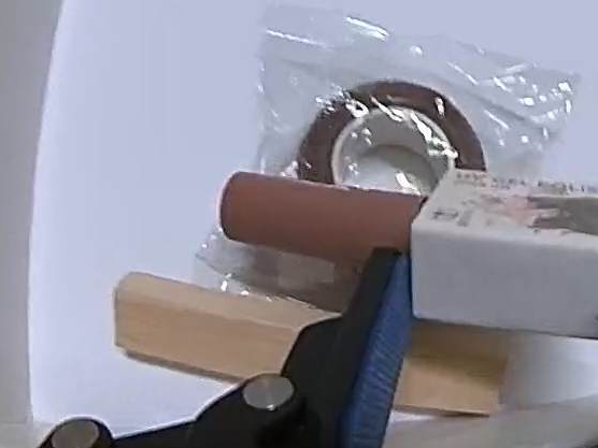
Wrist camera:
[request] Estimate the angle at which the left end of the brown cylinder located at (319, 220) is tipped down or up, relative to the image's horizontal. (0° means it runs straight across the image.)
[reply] 7 degrees up.
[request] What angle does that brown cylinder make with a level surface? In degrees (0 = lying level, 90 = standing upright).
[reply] 23 degrees.
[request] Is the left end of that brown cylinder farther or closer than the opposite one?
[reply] Farther.
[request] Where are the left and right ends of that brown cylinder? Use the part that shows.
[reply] (219, 206) and (420, 231)
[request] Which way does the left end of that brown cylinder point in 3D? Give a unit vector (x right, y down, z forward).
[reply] [-0.87, -0.11, 0.48]
